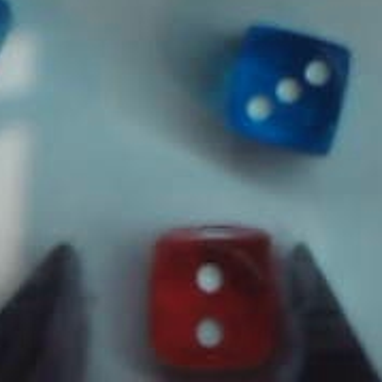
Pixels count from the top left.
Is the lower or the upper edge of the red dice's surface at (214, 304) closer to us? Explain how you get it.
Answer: Normal (right, down, forward): [-0.16, 0.21, -0.96]
Result: upper
